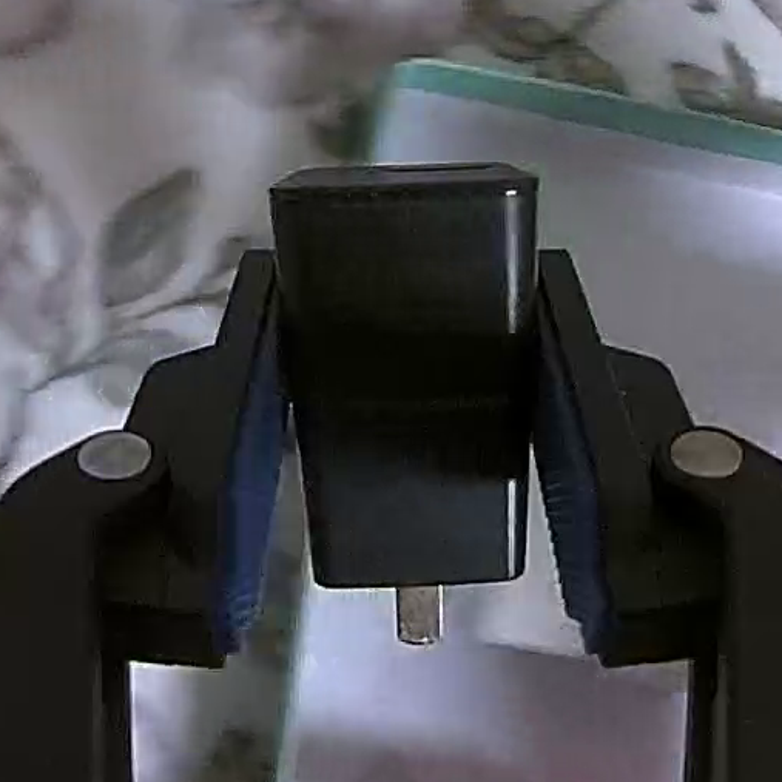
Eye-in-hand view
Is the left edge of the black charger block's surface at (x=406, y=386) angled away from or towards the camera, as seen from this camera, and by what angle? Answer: Towards by 7°
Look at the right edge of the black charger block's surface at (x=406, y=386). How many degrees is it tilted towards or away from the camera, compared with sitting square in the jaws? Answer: Away by 5°
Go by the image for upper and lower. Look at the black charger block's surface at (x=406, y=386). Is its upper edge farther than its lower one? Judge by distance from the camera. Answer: No
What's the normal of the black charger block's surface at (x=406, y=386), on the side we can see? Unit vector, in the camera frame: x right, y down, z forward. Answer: [0.10, 0.35, -0.93]
